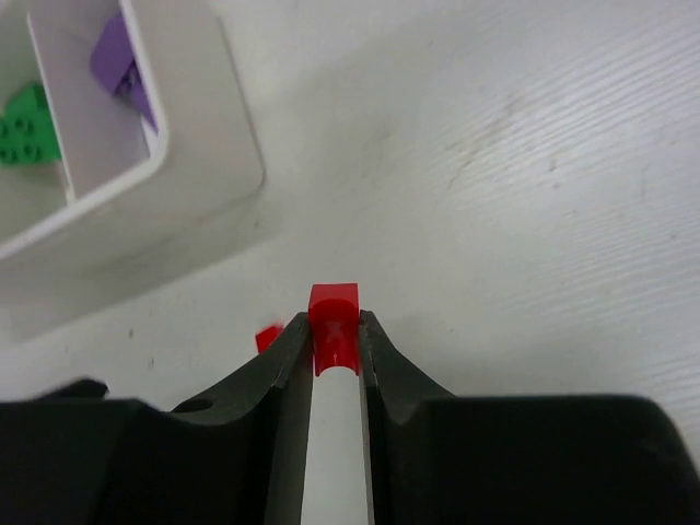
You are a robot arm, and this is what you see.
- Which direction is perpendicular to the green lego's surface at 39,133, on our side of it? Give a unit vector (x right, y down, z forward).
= [0.04, 0.27, -0.96]
